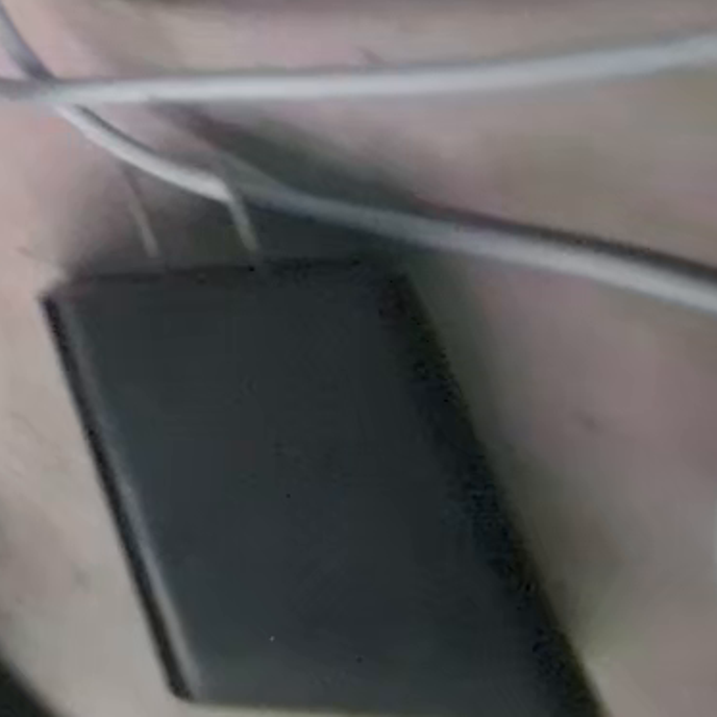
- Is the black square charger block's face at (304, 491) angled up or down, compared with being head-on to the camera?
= down
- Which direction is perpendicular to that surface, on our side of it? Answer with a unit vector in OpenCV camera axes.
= (0.02, 0.12, -0.99)
